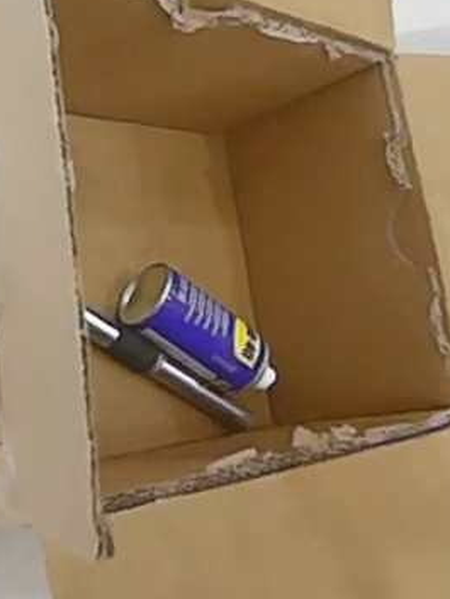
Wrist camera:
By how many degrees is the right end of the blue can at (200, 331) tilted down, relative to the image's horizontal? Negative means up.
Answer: 37
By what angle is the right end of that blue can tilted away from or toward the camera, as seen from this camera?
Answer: 30° away from the camera
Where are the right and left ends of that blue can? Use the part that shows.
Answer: (271, 384) and (131, 279)
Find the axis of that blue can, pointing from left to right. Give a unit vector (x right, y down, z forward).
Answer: x=0.68, y=0.53, z=0.50
